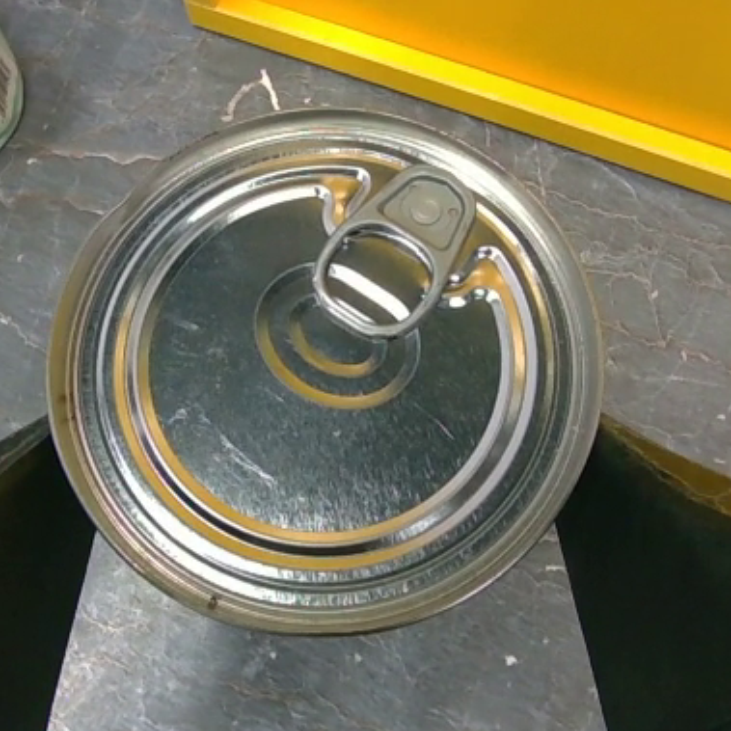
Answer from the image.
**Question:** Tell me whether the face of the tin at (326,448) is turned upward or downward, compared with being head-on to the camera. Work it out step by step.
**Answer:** Normal (right, down, forward): [-0.02, -0.26, -0.96]
Result: upward

